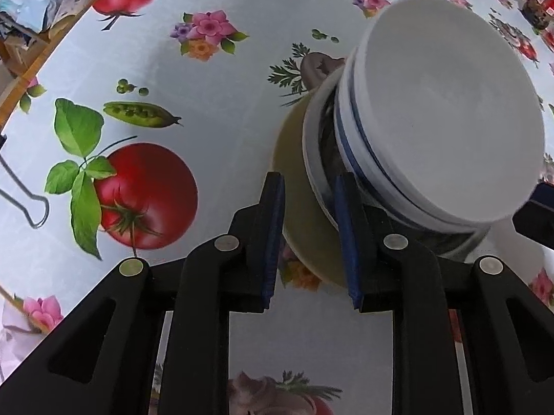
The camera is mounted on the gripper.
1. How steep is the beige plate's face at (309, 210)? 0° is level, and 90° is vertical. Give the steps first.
Normal (right, down, forward): x=0.21, y=-0.21, z=-0.95
Up: x=0.20, y=-0.21, z=-0.96
Result: 1°
